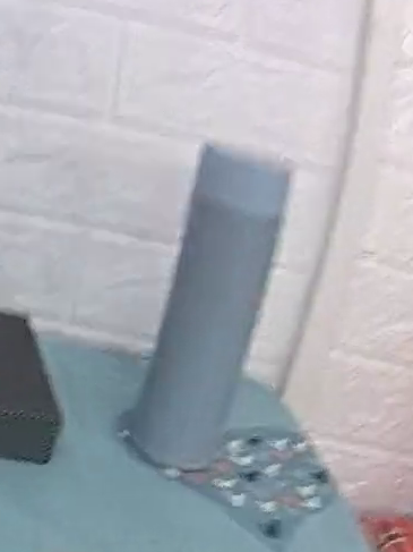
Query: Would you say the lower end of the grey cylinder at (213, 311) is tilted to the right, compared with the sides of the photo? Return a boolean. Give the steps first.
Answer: Ends: lower (161, 465); upper (252, 154)
Result: false
